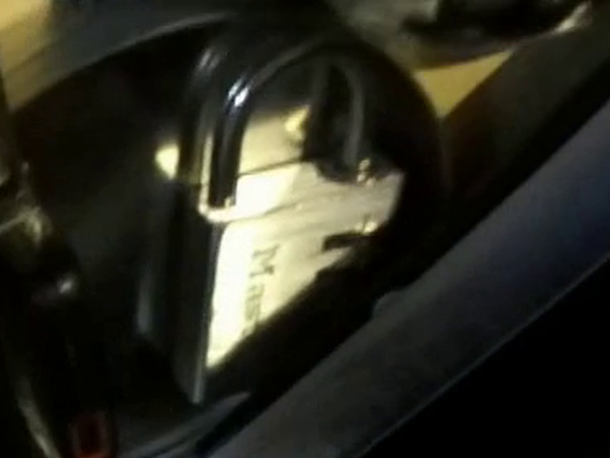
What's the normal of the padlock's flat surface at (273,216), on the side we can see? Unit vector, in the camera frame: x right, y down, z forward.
[0.38, 0.35, -0.86]
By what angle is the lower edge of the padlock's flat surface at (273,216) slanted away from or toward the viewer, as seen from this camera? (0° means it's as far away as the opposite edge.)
22 degrees away from the viewer
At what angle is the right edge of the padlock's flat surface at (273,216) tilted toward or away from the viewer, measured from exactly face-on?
23 degrees away from the viewer
